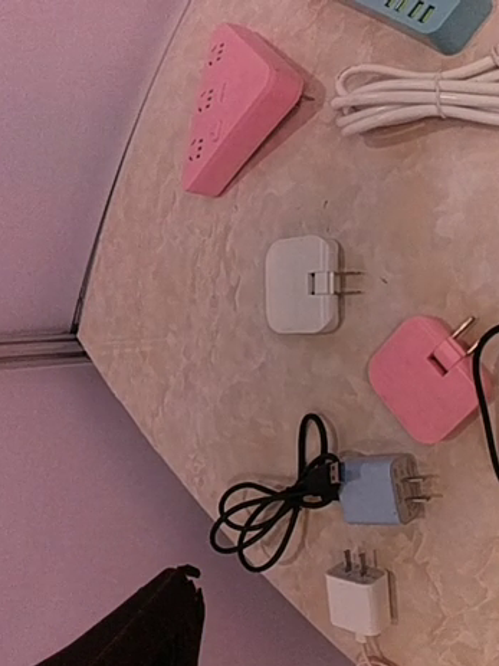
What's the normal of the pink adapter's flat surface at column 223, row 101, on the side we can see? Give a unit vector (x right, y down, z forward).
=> x=-0.84, y=0.00, z=-0.54
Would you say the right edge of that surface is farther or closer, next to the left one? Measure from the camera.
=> Closer
